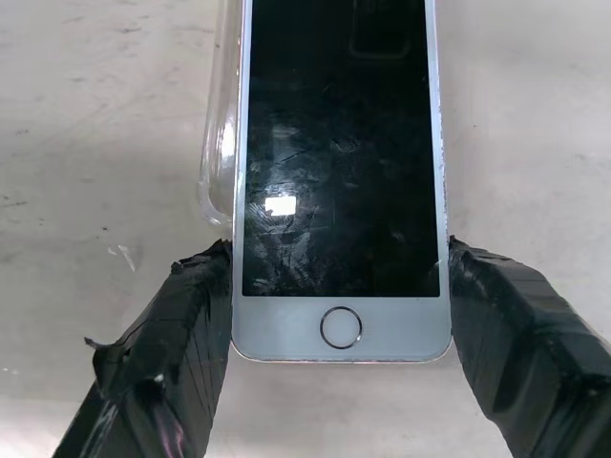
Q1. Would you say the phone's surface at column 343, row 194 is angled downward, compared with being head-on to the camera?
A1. no

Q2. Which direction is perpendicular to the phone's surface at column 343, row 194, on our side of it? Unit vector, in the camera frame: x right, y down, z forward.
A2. (-0.02, -0.12, -0.99)

